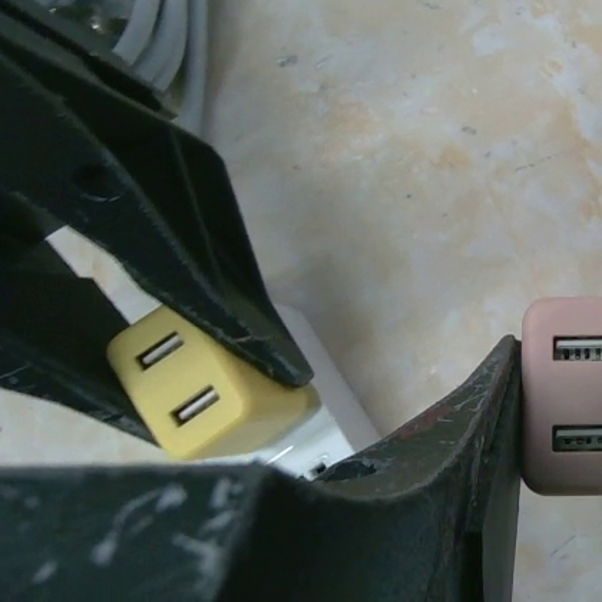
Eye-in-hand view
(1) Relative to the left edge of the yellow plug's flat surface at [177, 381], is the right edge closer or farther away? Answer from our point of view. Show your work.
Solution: Normal (right, down, forward): [-0.41, -0.15, -0.90]
Result: closer
